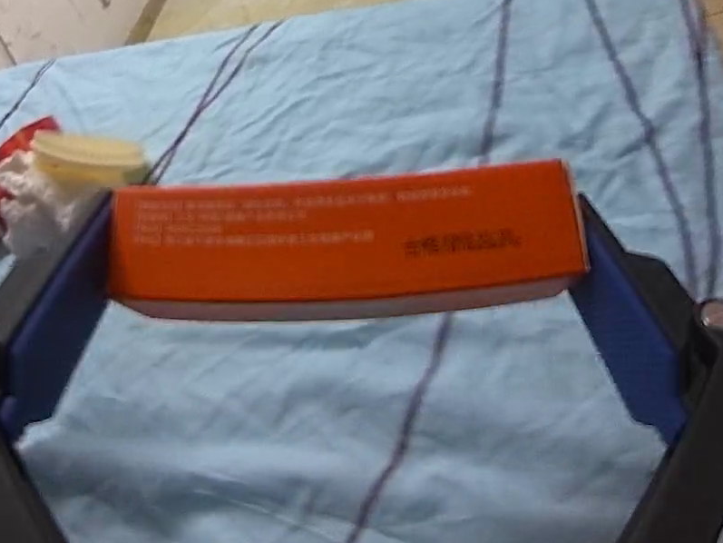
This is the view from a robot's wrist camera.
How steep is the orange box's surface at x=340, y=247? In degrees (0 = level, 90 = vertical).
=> 24 deg.
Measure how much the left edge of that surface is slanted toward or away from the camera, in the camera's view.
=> Away by 4 deg.
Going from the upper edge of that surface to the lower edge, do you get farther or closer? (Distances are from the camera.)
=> Closer.
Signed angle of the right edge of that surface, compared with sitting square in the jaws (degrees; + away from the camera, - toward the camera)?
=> -4
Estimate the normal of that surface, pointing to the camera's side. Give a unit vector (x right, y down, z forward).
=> (-0.04, -0.19, -0.98)
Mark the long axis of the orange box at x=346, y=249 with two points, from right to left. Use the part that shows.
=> x=581, y=217 and x=108, y=257
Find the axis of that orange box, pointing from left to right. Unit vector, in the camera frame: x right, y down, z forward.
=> (1.00, -0.09, -0.02)
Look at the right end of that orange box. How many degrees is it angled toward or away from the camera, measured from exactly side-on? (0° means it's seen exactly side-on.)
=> Toward by 3 deg.
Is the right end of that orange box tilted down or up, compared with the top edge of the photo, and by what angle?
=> Up by 5 deg.
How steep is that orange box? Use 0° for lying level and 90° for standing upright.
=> 13 deg.
